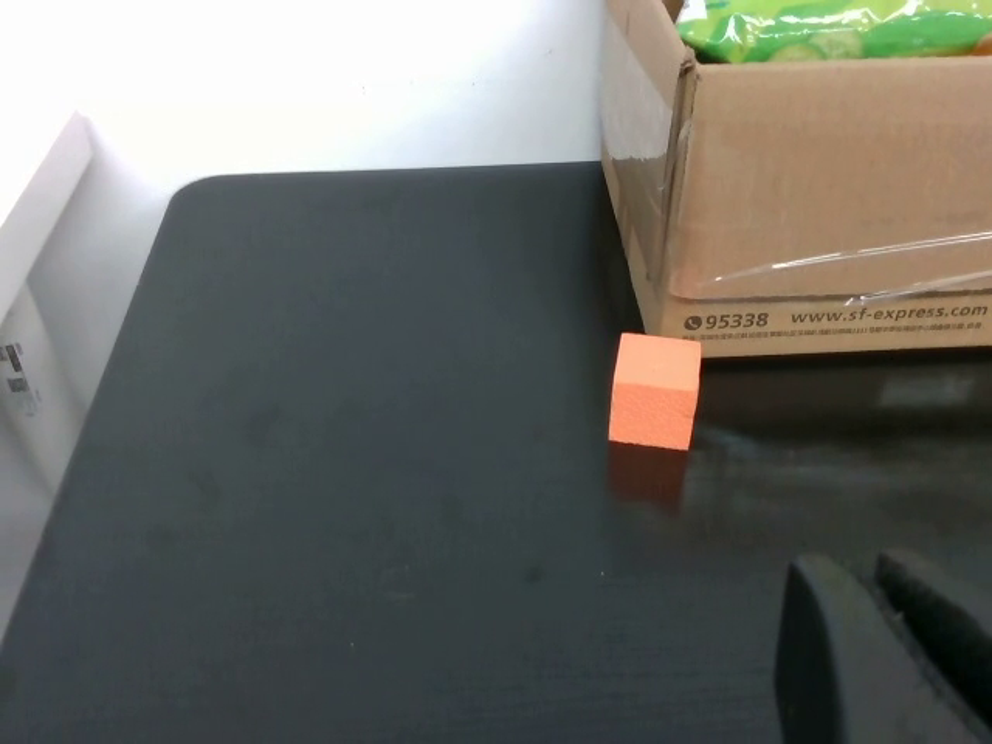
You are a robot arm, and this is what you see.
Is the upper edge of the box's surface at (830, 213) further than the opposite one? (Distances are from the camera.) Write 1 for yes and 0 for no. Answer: 0
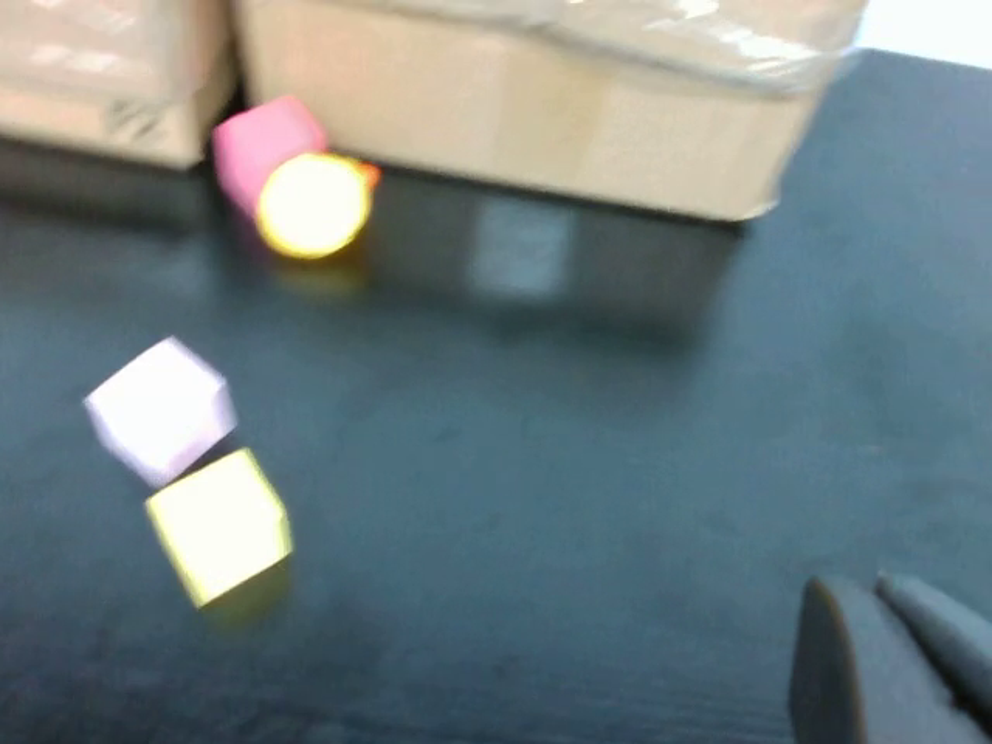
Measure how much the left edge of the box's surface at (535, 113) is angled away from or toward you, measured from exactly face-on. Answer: 10° away
